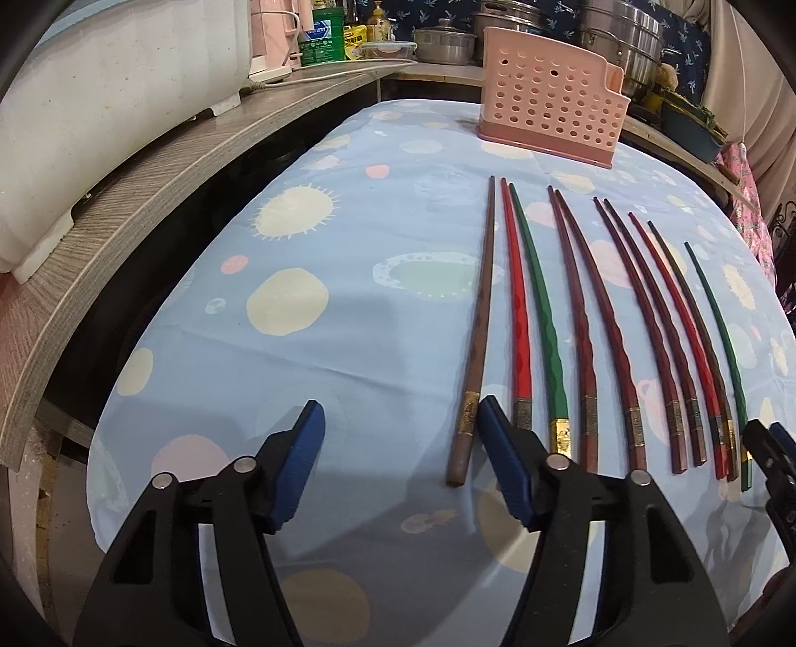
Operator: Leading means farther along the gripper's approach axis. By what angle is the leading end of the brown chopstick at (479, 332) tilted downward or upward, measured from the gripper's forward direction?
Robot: 40° upward
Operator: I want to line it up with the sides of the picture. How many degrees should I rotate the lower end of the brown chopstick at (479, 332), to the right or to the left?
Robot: turn it 7° to the right
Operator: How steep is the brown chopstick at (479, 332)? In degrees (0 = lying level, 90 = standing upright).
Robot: 0°
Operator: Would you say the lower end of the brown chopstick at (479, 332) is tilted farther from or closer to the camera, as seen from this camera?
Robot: closer to the camera
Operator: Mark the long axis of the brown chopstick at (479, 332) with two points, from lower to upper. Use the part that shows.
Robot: (452, 486) and (492, 175)
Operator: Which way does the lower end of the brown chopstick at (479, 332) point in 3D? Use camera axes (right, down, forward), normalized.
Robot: (-0.26, 0.79, -0.56)
